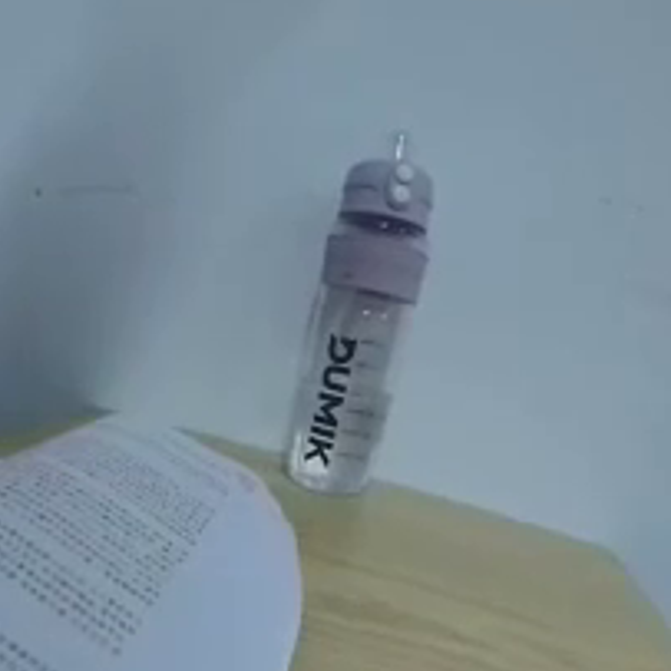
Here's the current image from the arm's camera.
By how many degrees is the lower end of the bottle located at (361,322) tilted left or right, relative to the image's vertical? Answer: 13 degrees left
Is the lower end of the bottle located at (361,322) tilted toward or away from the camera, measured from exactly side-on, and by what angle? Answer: 3 degrees toward the camera
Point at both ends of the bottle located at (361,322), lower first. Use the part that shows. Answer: (318,491) and (402,137)
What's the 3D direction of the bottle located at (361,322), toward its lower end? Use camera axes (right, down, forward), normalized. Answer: x=-0.23, y=0.97, z=-0.01
